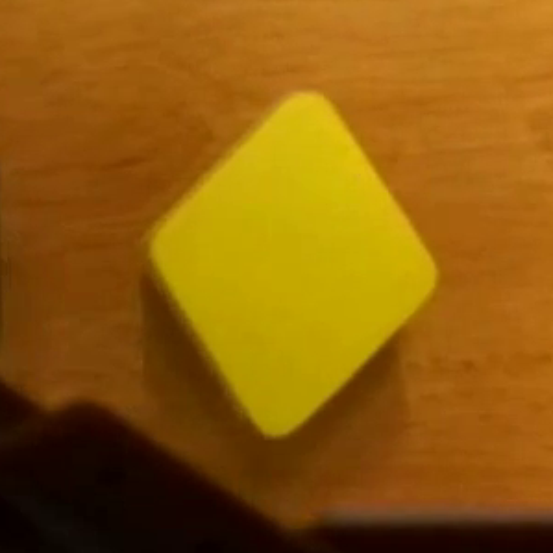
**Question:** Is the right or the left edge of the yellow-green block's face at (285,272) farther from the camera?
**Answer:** right

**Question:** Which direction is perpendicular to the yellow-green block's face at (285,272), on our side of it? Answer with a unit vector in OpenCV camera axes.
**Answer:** x=0.14, y=-0.03, z=-0.99

